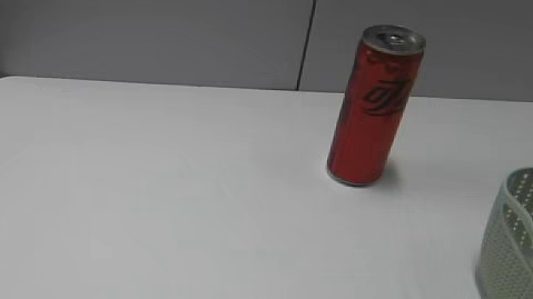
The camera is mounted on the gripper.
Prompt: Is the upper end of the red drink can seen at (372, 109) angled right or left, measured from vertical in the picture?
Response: Right

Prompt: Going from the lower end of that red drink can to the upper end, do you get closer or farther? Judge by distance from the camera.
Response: Closer

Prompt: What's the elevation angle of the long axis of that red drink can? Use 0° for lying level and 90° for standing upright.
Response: 88°

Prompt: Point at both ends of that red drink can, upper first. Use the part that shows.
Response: (399, 26) and (348, 184)

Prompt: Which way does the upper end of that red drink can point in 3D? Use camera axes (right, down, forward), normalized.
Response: (0.13, -0.83, -0.55)

